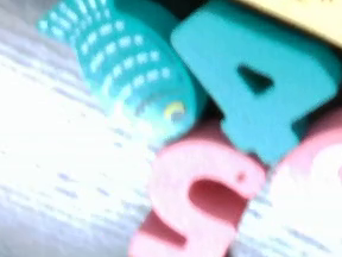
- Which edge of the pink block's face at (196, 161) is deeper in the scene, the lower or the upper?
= the lower edge
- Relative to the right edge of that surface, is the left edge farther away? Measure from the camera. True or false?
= true
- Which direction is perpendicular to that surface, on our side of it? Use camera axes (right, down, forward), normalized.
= x=-0.35, y=0.48, z=-0.80
